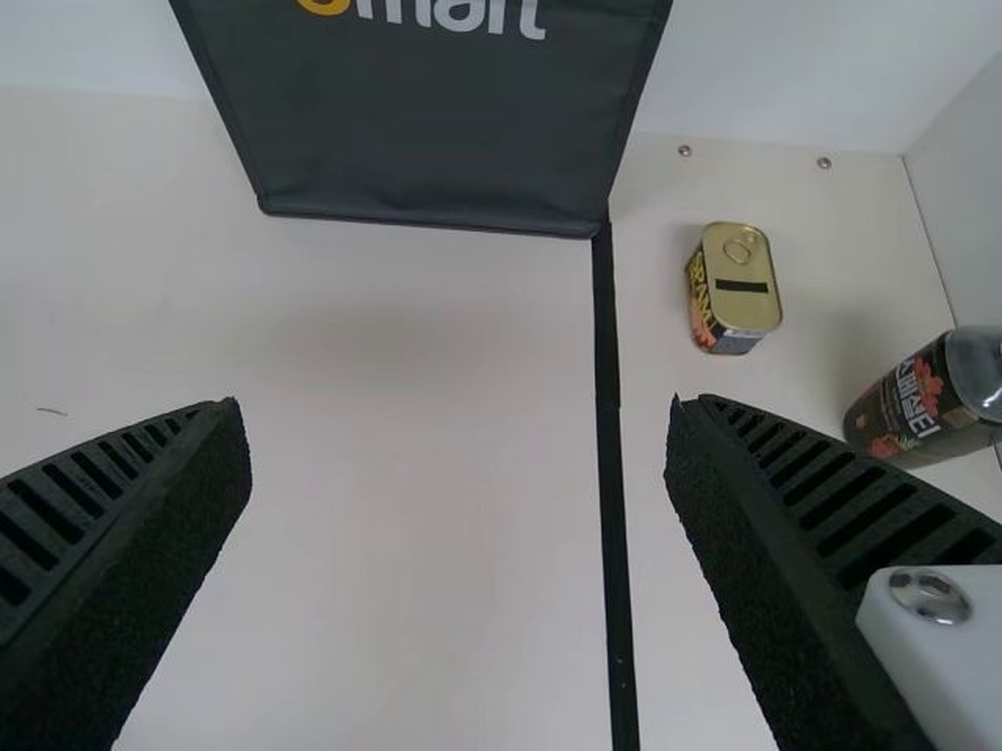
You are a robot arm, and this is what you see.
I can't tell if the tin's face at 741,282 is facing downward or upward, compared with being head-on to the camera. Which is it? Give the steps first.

Normal (right, down, forward): [0.06, -0.45, -0.89]
Result: upward

